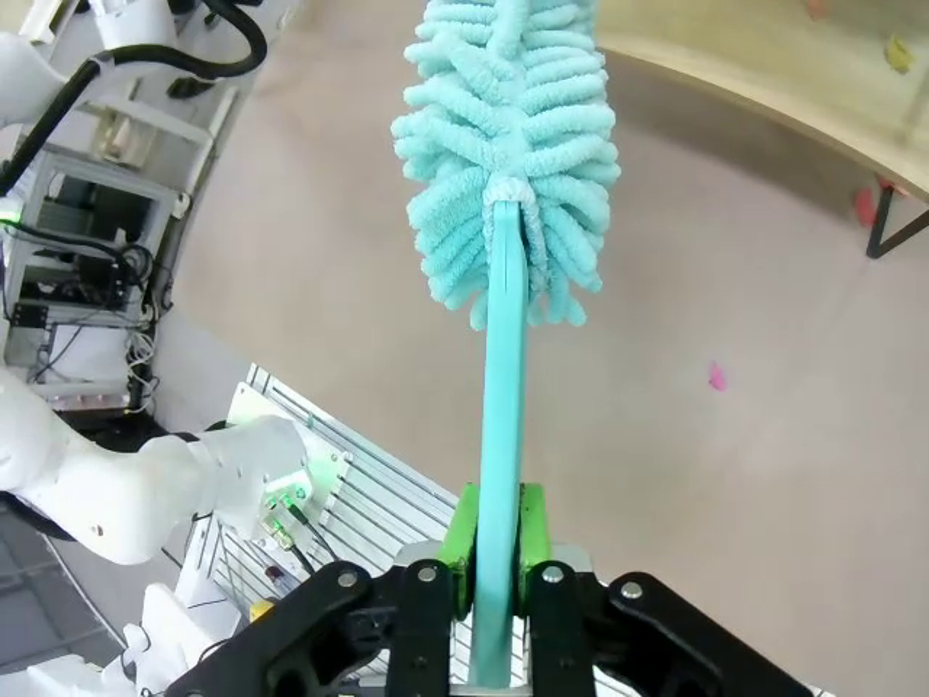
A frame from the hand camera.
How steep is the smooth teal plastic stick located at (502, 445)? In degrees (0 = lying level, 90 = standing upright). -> 10 degrees
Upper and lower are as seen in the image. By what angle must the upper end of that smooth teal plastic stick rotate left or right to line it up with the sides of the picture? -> Turn it left by 3 degrees
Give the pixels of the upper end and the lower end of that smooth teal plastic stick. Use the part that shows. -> (511, 202) and (487, 687)
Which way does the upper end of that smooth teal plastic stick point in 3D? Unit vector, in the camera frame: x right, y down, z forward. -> x=0.05, y=-0.98, z=0.19
